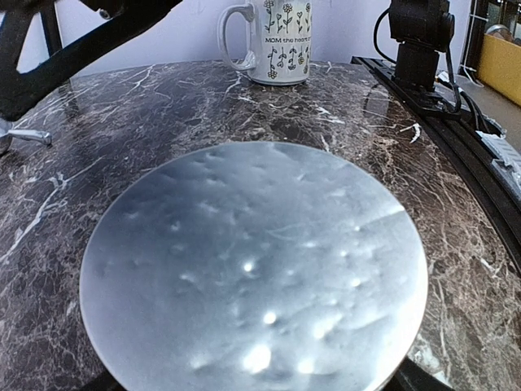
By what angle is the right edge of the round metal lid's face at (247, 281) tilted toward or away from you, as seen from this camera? 4° toward.
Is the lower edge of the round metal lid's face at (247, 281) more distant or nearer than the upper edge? Nearer.
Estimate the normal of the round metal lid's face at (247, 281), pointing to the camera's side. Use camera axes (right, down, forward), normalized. (-0.03, -0.73, -0.68)
